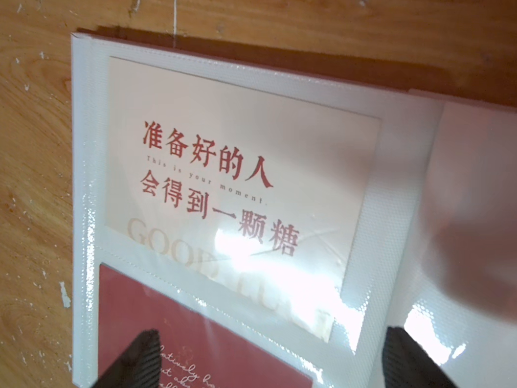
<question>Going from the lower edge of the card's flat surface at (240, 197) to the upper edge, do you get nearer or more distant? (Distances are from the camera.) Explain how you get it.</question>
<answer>Normal (right, down, forward): (-0.48, 0.24, -0.84)
Result: nearer</answer>
